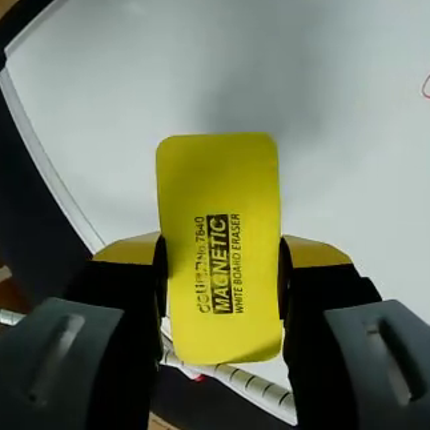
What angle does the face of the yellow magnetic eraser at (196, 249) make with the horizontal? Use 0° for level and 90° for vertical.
10°.

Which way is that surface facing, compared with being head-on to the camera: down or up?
Down.

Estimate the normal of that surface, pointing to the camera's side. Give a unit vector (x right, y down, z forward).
x=0.05, y=0.10, z=-0.99

